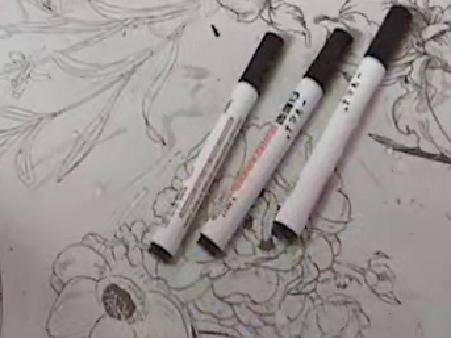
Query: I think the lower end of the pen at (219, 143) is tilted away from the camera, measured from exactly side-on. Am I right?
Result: no
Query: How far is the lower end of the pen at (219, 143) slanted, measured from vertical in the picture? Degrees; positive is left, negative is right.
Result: 28
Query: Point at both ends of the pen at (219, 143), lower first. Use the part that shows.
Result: (158, 257) and (276, 33)
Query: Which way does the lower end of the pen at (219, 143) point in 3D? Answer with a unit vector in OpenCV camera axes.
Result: x=-0.48, y=0.83, z=-0.28
